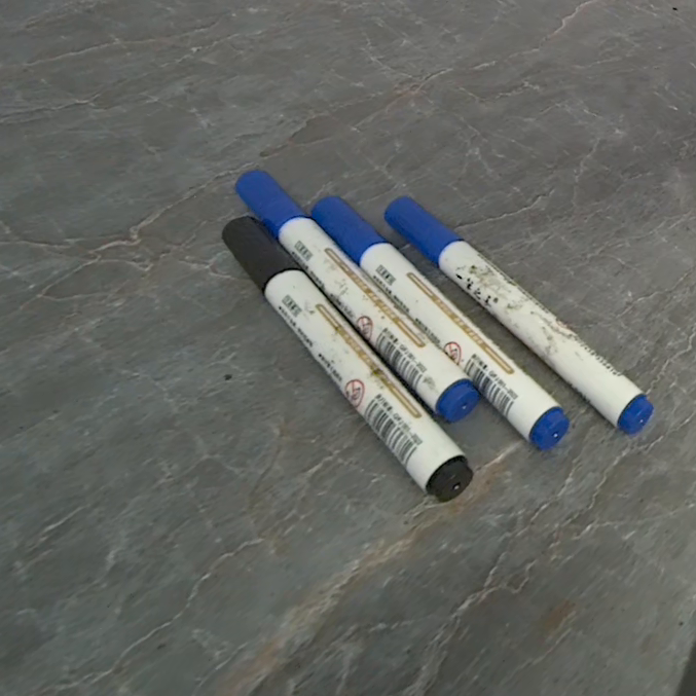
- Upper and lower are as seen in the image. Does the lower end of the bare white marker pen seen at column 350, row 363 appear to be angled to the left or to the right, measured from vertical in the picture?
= to the right
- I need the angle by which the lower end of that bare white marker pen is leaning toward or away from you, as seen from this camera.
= toward me by 40 degrees
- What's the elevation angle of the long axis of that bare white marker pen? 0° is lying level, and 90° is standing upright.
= 1 degree
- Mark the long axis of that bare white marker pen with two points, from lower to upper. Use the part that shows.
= column 458, row 493 and column 231, row 220
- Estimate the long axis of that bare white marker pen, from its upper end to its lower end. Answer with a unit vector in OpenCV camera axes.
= (0.48, 0.61, -0.63)
